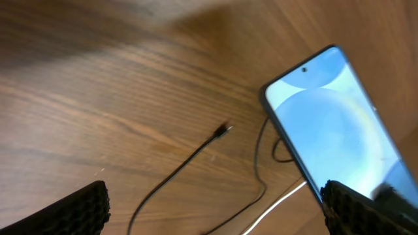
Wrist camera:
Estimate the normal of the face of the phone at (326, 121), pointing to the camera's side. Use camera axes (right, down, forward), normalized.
x=0.16, y=-0.01, z=-0.99
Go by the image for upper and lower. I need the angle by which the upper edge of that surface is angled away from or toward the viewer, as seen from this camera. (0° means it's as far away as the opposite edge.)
0°
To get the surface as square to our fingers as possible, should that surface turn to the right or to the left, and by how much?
turn it to the left by 10°
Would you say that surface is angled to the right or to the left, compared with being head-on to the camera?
to the right
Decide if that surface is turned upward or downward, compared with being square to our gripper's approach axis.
upward
